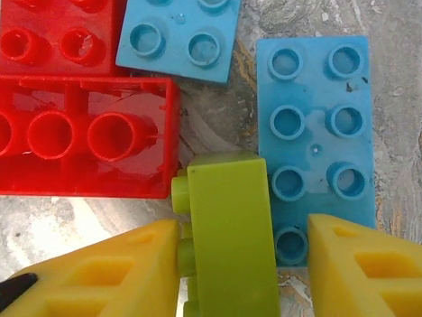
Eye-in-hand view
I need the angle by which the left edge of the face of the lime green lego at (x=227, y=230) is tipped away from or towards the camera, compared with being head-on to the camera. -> 1° away
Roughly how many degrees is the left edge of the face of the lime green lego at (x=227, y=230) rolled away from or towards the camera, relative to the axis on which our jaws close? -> 2° towards
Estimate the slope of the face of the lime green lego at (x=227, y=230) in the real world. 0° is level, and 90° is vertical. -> 7°
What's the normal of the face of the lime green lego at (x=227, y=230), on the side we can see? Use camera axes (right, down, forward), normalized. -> [-0.06, -0.02, -1.00]
